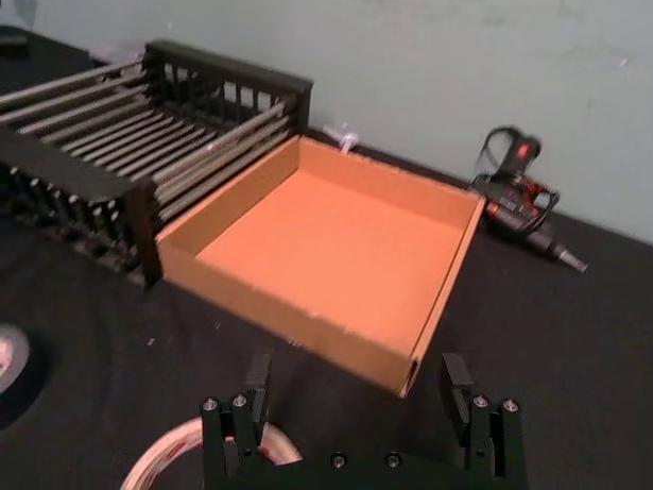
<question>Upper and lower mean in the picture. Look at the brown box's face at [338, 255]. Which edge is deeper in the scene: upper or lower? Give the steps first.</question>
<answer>Normal (right, down, forward): (0.07, -0.76, -0.65)
Result: The upper edge</answer>
